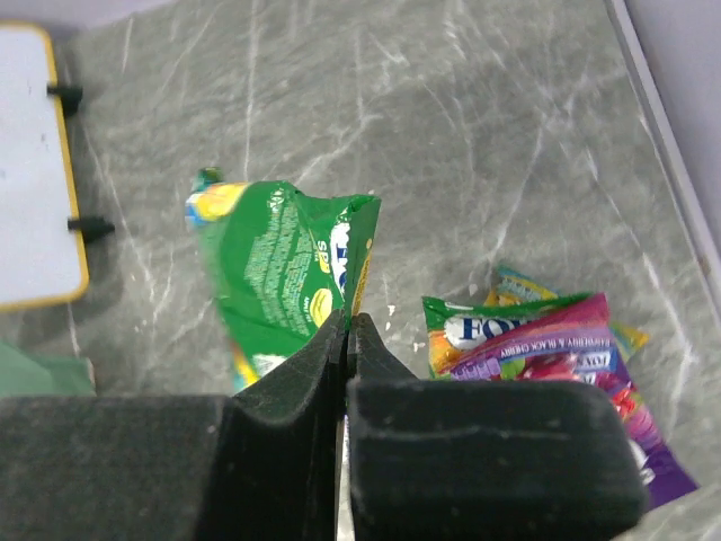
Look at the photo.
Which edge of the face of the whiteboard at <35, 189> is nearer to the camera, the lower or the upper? lower
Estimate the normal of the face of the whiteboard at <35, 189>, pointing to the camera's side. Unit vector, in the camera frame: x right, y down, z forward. [0.39, -0.24, -0.89]
